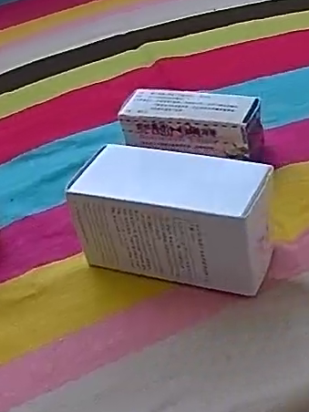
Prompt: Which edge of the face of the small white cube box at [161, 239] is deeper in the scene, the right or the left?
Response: left

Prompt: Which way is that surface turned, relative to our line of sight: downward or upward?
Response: down

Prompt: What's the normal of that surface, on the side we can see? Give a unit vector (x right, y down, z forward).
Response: x=-0.45, y=0.59, z=-0.67

